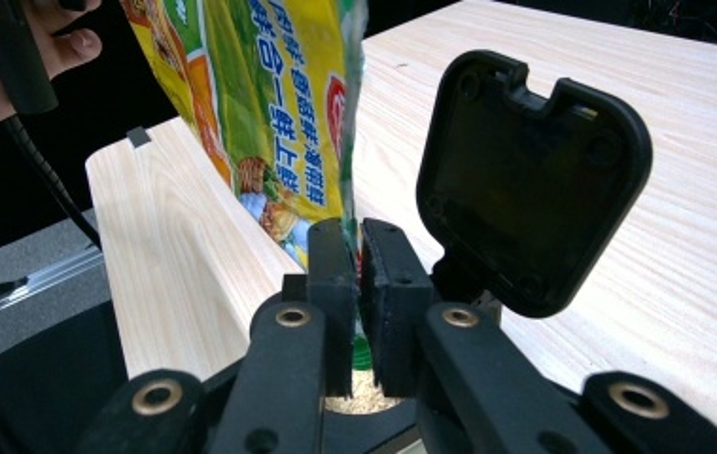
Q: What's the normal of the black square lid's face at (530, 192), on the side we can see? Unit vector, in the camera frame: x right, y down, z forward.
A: x=-0.88, y=0.20, z=-0.42
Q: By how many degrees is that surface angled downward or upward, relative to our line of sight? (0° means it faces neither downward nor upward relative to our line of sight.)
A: downward by 12°
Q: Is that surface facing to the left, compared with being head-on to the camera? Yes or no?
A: yes
